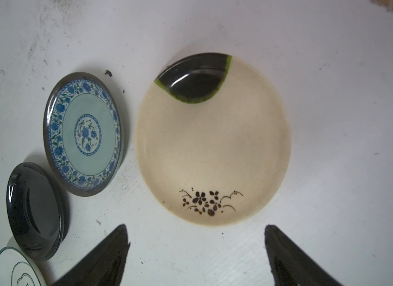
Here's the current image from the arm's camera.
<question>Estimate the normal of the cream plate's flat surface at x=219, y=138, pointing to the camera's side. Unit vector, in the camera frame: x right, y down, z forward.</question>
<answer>[-0.35, 0.06, -0.94]</answer>
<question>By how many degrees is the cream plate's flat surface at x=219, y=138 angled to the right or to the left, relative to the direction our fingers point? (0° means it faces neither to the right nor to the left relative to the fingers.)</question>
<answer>Left by 23°.</answer>
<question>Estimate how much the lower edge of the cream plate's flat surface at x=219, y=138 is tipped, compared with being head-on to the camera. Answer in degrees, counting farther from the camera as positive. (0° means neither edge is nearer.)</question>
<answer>2</answer>
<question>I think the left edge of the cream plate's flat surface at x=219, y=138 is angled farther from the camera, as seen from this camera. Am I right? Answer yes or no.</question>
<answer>Yes.</answer>
